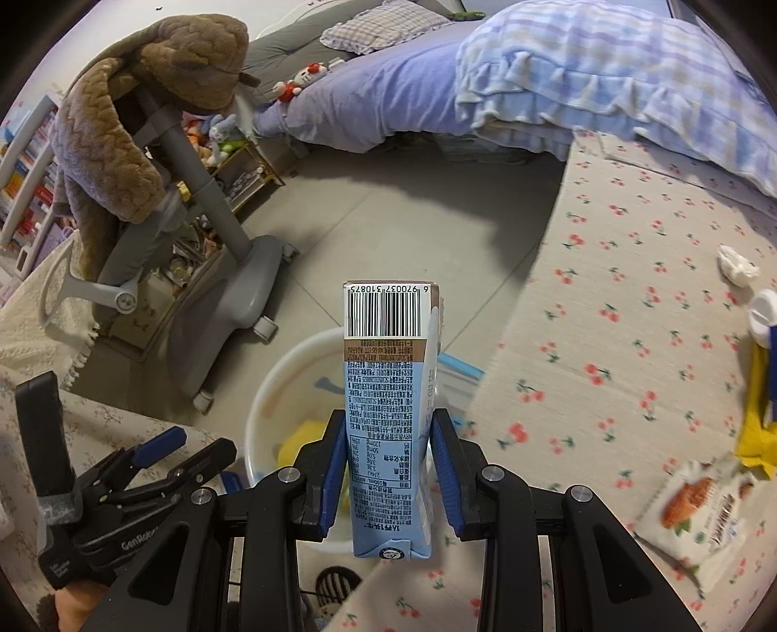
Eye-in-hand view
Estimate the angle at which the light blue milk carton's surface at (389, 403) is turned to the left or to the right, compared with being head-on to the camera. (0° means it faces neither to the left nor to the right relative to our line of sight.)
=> left by 5°
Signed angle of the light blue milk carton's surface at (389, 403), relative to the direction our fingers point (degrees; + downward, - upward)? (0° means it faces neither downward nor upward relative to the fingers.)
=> -13
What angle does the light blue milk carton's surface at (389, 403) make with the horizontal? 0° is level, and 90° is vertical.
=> 34°
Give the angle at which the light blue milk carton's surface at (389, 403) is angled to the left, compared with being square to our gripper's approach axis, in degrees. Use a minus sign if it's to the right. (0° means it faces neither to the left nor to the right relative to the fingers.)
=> 5
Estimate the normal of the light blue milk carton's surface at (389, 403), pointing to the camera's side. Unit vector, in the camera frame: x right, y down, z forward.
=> [-0.10, -0.05, -0.99]
